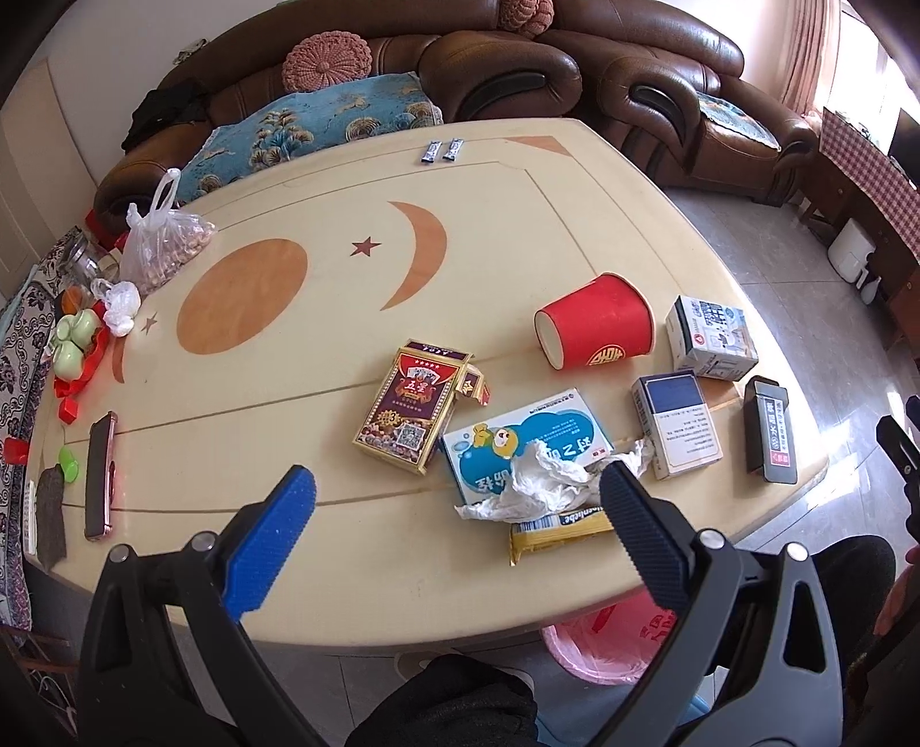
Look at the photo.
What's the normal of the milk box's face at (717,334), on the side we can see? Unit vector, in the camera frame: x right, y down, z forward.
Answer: [-0.05, -0.52, -0.86]
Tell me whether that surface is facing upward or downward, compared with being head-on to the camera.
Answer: Upward
